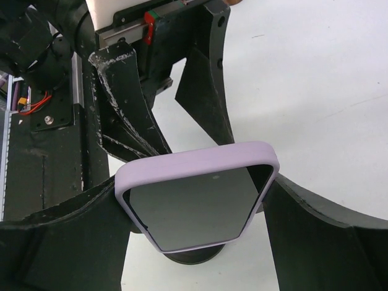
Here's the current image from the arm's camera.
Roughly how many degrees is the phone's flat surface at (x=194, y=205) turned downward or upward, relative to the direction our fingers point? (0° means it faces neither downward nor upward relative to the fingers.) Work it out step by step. Normal (right, down, forward): x=0.16, y=0.80, z=-0.58
Fingers: x=0.02, y=-0.78, z=0.63
Result: 3 degrees downward.
